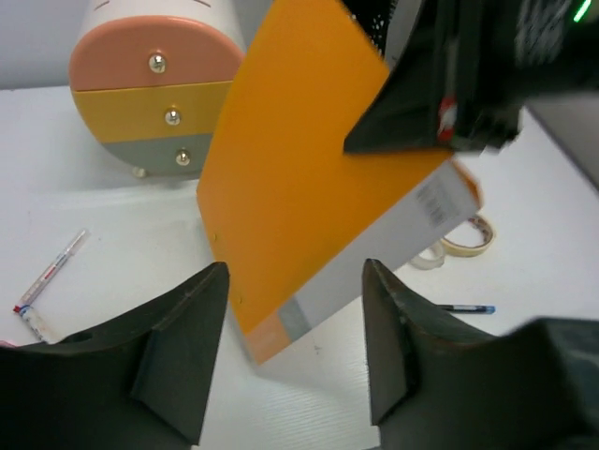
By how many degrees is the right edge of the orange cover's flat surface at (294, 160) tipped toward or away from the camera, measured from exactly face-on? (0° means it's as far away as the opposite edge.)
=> 47° toward the camera.
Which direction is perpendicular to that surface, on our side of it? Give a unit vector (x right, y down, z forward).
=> x=-0.72, y=0.08, z=-0.69
